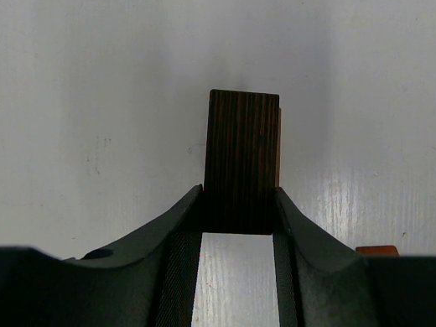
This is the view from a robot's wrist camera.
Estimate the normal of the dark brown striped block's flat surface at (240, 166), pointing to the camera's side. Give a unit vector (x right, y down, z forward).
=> (-0.03, -0.03, -1.00)
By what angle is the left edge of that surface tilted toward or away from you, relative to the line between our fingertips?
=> toward me by 4°
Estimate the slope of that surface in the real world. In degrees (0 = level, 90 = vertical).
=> 5°
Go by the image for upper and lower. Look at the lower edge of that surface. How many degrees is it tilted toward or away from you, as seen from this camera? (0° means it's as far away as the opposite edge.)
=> toward me by 1°
